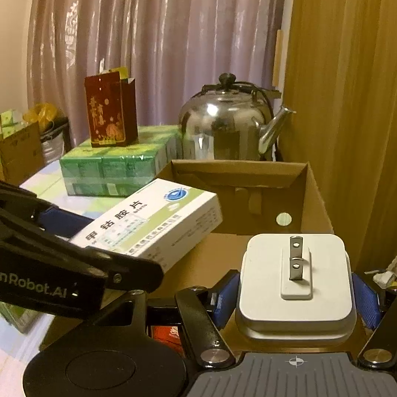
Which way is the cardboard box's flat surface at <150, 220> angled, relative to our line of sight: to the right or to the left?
left

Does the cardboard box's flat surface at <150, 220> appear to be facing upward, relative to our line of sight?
yes

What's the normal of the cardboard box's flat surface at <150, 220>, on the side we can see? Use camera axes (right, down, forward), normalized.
(-0.22, -0.84, -0.50)

